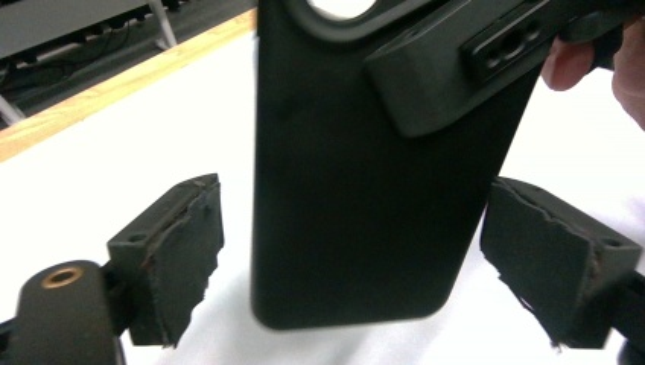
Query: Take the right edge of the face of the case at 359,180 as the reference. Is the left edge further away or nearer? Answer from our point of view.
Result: Nearer
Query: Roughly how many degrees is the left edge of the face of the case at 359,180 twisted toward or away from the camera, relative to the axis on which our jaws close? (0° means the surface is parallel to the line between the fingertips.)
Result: Toward the camera by 8 deg
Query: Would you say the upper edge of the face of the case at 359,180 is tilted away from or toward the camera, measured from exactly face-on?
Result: Toward the camera
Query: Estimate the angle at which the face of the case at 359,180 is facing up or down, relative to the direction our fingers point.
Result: Down by 13 deg
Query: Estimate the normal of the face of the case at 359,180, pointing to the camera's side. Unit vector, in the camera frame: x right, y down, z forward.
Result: (0.13, 0.51, -0.85)
